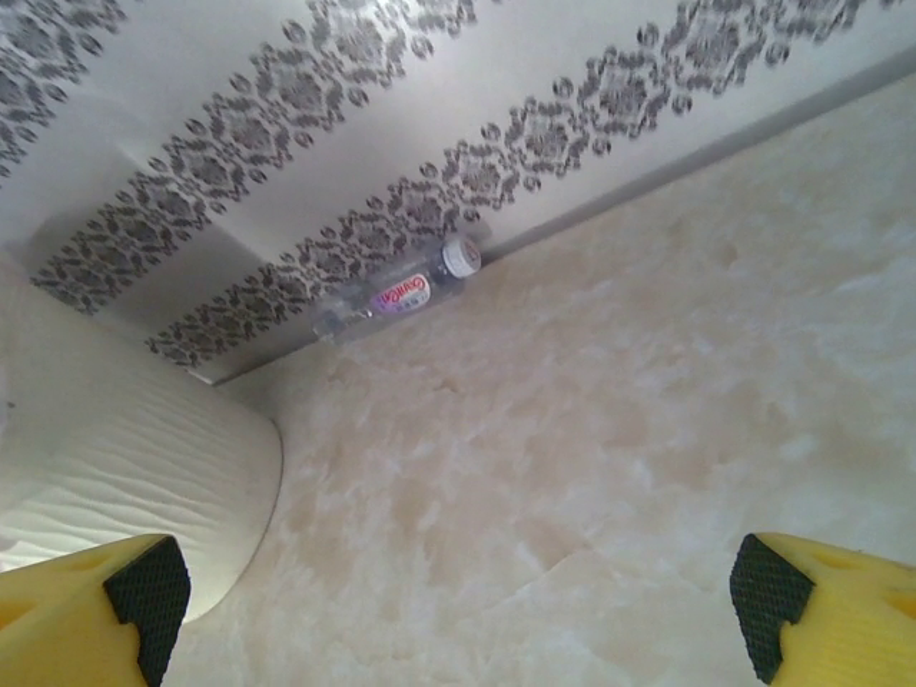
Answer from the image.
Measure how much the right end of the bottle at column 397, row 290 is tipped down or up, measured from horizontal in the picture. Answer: 26 degrees up
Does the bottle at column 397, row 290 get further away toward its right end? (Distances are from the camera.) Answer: no
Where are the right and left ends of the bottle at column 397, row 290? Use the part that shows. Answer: column 478, row 251 and column 314, row 331
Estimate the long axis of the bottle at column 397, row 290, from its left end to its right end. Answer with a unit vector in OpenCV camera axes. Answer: (0.77, -0.29, -0.57)
